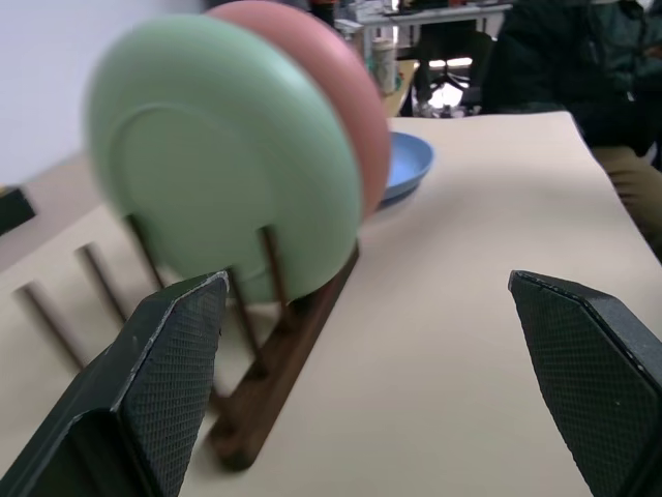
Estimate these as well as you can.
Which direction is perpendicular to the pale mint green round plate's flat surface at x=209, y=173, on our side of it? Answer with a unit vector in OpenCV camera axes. x=-0.35, y=0.55, z=-0.76
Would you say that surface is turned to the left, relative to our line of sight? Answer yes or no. yes
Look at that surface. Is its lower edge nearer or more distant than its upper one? more distant
